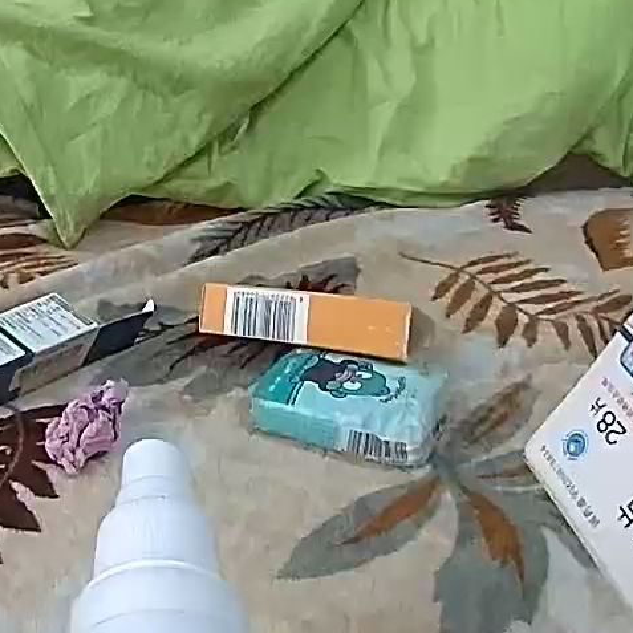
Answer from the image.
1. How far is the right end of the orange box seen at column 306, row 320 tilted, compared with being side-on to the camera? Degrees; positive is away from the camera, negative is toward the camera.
-23
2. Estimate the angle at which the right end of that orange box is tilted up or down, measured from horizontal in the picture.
8 deg down
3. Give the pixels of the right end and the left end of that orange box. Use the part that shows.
column 413, row 337 and column 198, row 306
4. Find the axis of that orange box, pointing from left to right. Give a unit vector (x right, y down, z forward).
(0.92, 0.12, -0.37)
